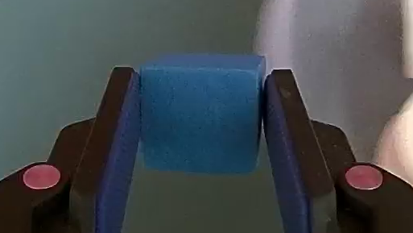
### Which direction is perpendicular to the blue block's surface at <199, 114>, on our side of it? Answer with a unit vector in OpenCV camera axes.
[-0.14, 0.45, -0.88]

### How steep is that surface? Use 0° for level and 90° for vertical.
57 degrees.

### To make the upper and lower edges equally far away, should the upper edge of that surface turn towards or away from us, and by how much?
Turn it 27 degrees away from us.

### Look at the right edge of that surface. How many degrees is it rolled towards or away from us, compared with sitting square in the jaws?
9 degrees towards.

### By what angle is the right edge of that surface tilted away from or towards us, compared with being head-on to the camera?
10 degrees towards.

